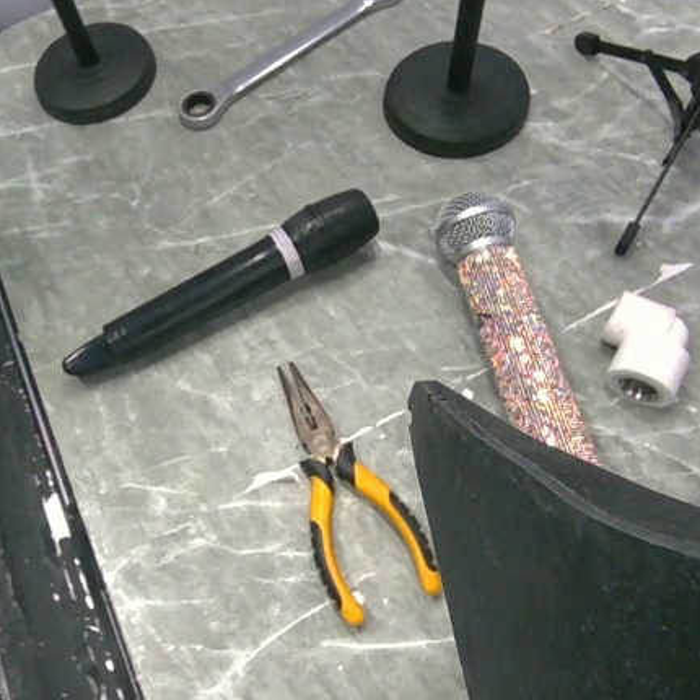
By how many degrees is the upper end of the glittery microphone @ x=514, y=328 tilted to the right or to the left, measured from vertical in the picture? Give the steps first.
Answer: Ends: upper x=459, y=195; lower x=572, y=469
Result: to the left by 22°
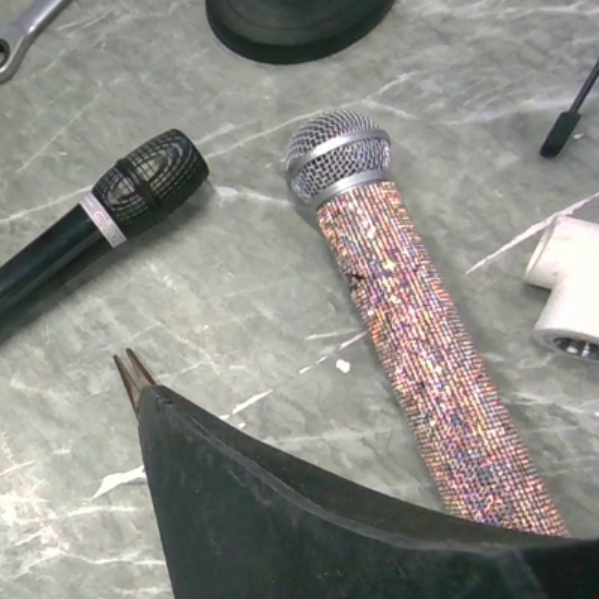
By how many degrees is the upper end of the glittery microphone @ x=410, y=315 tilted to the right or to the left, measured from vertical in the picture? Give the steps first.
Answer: Ends: upper x=318, y=117; lower x=516, y=542
Result: to the left by 25°
